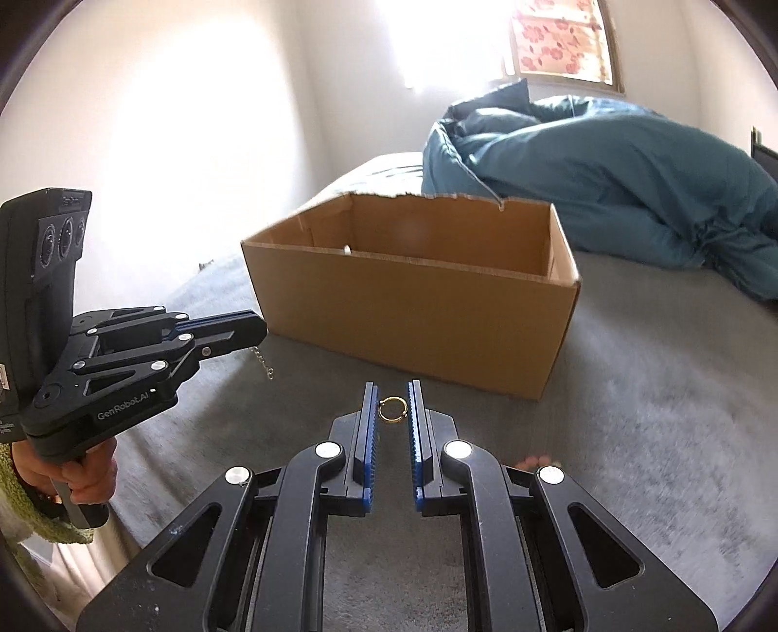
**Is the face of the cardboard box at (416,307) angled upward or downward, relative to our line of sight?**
Downward

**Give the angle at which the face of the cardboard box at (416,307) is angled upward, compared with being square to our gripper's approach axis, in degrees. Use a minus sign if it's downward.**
-25

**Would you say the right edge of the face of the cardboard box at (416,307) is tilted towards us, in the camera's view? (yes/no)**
Yes

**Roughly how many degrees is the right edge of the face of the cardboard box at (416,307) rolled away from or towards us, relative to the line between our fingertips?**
23 degrees towards us

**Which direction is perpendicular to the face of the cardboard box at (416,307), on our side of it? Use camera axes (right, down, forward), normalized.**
(-0.42, 0.58, -0.70)

